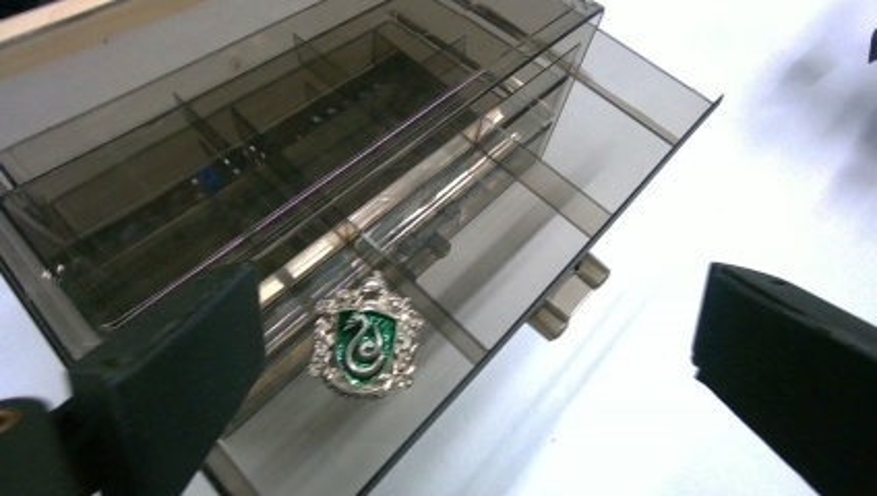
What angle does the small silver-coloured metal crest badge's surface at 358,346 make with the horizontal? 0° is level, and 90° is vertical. 22°
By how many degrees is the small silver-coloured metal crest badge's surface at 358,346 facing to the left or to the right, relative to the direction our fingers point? to the left by 1°
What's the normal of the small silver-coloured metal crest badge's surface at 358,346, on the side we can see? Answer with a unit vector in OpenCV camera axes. [-0.02, -0.12, -0.99]
